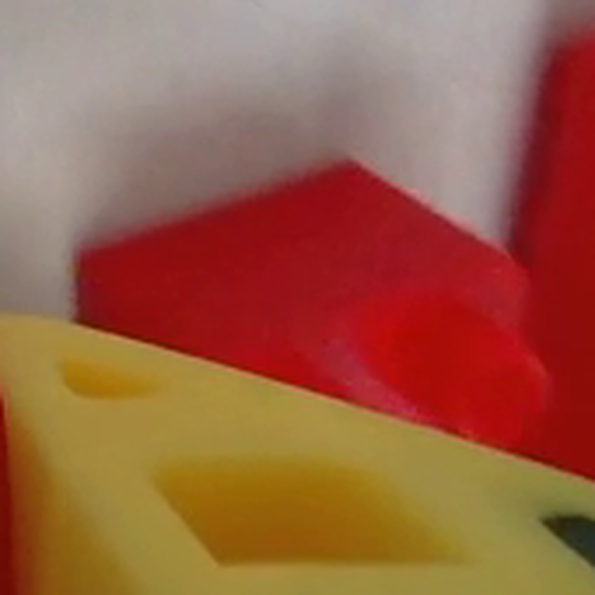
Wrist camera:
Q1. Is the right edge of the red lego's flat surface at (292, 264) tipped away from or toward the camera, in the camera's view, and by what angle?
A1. Away by 7°.

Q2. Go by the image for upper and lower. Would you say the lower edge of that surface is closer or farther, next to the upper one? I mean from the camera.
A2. Closer.

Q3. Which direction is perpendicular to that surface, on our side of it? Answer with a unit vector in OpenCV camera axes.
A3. [0.08, -0.79, -0.61]

